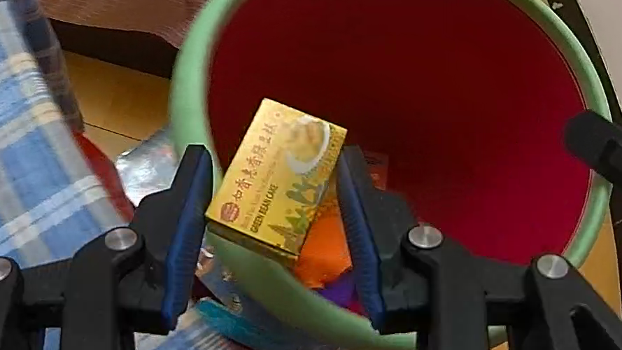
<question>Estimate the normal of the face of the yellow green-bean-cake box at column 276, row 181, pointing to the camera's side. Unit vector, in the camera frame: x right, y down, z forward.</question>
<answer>(0.19, -0.34, -0.92)</answer>
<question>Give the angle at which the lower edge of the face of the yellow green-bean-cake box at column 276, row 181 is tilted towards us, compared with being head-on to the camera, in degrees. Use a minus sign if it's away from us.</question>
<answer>19</answer>
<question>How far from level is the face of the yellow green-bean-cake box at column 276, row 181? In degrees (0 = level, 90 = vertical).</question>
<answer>6°</answer>
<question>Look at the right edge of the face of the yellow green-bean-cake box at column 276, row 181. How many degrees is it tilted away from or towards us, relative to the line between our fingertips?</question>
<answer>6° away</answer>
